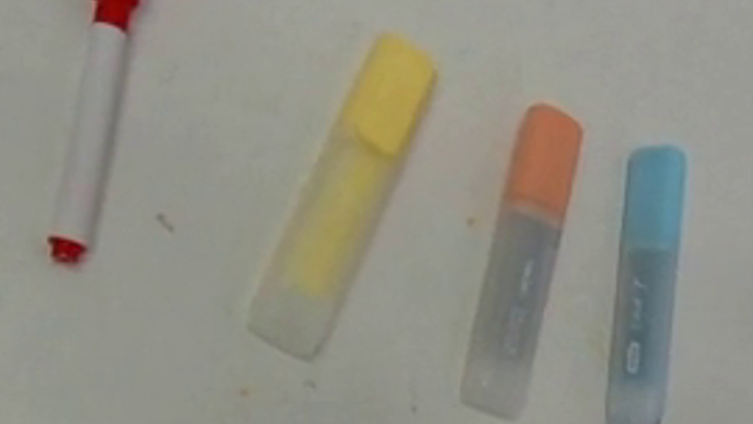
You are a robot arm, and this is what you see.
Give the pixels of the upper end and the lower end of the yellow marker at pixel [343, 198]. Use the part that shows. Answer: [411, 43] and [277, 347]
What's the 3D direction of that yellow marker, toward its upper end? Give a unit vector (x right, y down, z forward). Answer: [0.40, -0.85, 0.36]
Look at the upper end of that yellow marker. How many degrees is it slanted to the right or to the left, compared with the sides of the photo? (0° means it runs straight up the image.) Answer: to the right by 24°
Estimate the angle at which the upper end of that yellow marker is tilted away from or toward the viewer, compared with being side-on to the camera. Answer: away from the viewer by 21°
